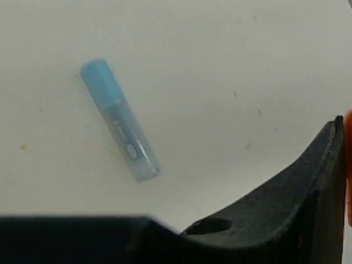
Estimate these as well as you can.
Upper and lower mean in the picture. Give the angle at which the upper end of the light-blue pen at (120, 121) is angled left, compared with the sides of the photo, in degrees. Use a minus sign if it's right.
27
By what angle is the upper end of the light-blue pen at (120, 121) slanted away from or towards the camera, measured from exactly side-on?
8° away
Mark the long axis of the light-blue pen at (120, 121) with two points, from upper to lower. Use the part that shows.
(90, 61) and (150, 178)
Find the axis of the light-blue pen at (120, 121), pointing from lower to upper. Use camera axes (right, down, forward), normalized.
[-0.44, -0.90, 0.08]
